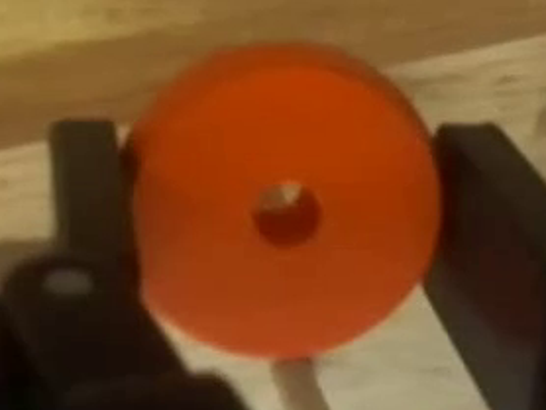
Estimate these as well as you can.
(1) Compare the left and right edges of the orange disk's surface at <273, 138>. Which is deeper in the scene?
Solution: right
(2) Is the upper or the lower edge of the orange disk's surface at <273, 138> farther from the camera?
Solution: lower
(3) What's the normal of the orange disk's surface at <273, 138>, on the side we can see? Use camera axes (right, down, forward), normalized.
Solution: (0.17, 0.25, -0.96)
